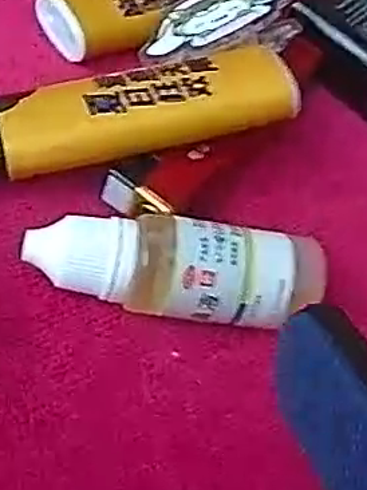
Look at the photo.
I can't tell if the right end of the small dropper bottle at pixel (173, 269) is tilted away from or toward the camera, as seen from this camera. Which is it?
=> away from the camera
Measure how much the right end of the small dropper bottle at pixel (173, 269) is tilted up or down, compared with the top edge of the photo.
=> 8° down
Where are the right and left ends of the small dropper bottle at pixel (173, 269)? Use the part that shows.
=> (325, 288) and (19, 246)
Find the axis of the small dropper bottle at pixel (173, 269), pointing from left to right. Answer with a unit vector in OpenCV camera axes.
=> (0.97, 0.14, 0.17)
